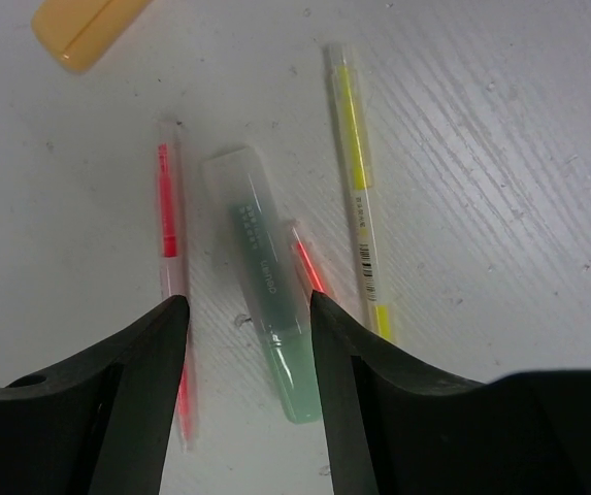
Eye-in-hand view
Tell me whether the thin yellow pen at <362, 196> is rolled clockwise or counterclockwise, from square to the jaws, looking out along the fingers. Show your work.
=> Ends: upper <341, 41>; lower <381, 341>
Axis, lower to upper (right, down, forward): [-0.17, -0.95, -0.25]
Fingers: [-0.06, -0.76, 0.65]
Result: counterclockwise
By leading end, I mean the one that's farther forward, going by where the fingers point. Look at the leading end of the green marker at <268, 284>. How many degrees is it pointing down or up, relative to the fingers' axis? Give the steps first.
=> Ends: upper <229, 152>; lower <309, 422>
Axis, lower to upper (right, down, forward): [-0.26, -0.94, -0.20]
Fingers: [-0.06, -0.76, 0.65]
Result: up by 51°
